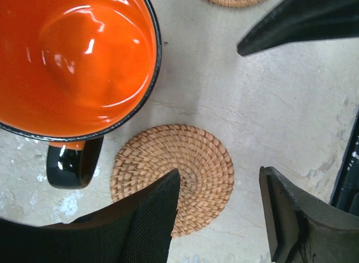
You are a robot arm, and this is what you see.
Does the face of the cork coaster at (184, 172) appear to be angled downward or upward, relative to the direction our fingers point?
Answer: Upward
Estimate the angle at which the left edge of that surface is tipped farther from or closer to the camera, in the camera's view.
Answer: 5° closer to the camera
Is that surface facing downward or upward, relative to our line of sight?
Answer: Downward
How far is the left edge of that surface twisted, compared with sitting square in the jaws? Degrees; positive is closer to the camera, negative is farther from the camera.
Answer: 16
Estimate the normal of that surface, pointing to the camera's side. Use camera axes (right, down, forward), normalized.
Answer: [0.06, 0.19, -0.98]
